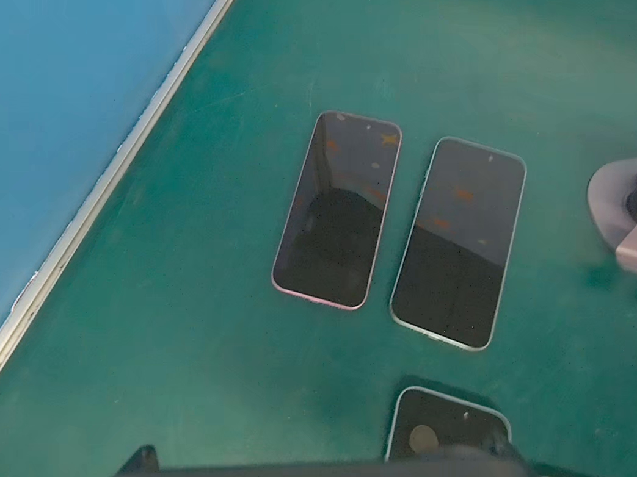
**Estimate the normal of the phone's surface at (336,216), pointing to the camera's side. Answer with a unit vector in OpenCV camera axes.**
(-0.01, -0.32, -0.95)

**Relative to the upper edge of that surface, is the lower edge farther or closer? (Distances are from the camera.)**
closer

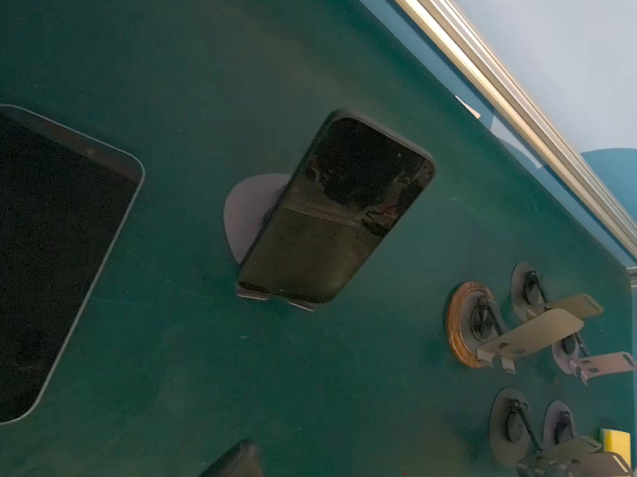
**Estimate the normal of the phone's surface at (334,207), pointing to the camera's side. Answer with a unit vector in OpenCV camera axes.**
(-0.04, 0.70, -0.71)

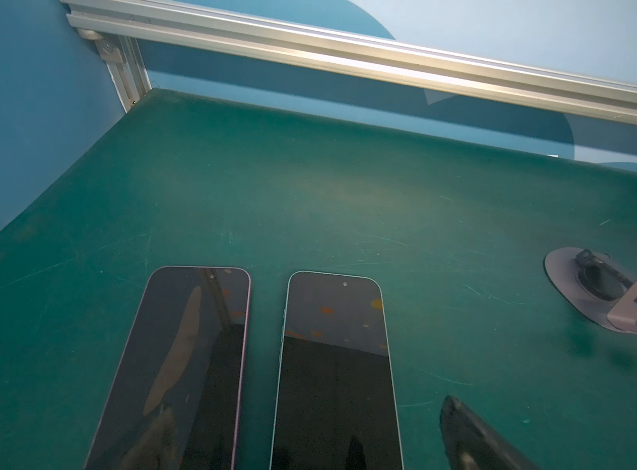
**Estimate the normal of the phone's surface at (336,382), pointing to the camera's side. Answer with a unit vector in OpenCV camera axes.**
(0.15, -0.66, -0.73)

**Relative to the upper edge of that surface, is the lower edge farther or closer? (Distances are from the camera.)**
closer

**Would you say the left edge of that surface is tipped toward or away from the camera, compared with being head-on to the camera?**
toward

